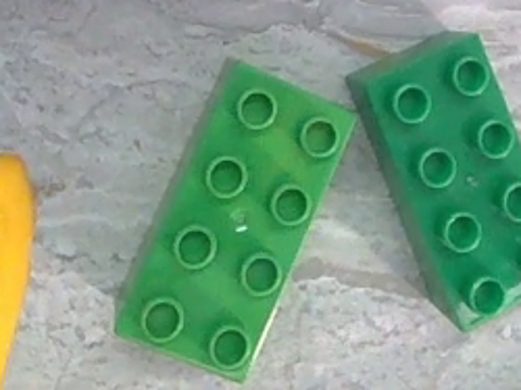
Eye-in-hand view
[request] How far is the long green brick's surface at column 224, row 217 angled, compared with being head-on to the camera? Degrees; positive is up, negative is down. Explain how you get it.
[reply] Normal (right, down, forward): x=0.13, y=0.19, z=-0.97
Result: -13
